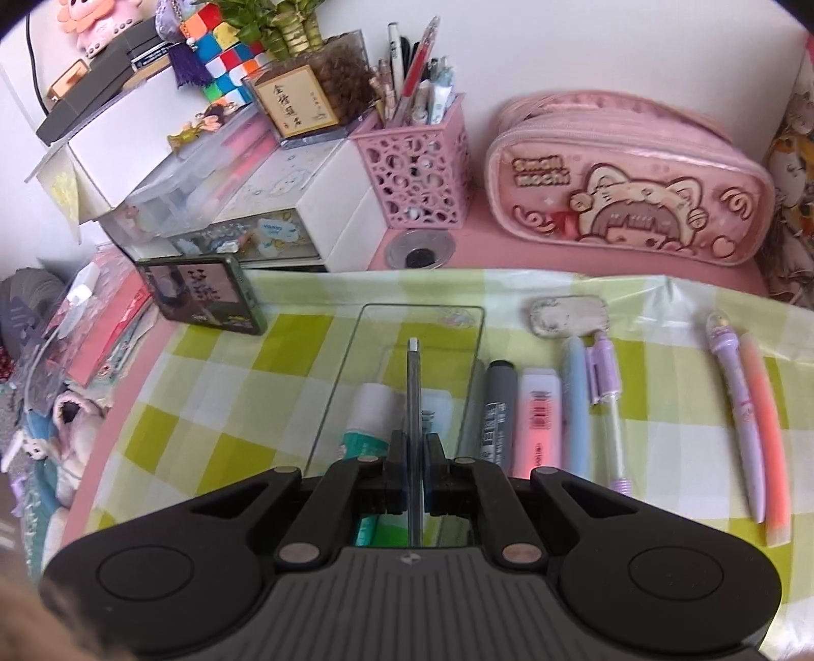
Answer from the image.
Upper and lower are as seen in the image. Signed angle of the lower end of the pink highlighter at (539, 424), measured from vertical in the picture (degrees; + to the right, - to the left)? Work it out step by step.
Ends: lower (535, 479); upper (541, 368)
Result: -3
